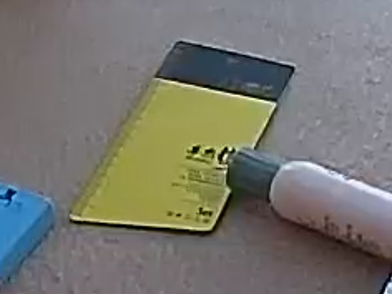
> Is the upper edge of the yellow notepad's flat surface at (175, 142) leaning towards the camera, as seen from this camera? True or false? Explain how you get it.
Normal (right, down, forward): x=-0.08, y=-0.73, z=-0.68
Result: False
